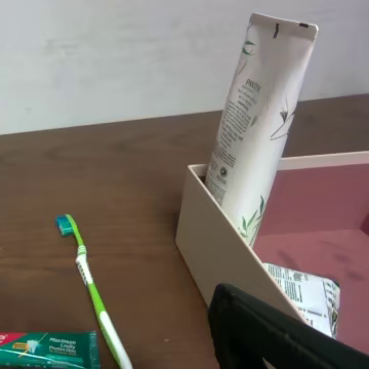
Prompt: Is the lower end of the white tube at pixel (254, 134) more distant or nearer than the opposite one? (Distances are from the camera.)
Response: More distant.

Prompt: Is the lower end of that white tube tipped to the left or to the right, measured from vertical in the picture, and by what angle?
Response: To the left by 15 degrees.

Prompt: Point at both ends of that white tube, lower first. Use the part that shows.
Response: (226, 240) and (286, 12)

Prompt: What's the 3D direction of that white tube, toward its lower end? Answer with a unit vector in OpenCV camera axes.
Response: x=-0.17, y=0.92, z=0.34

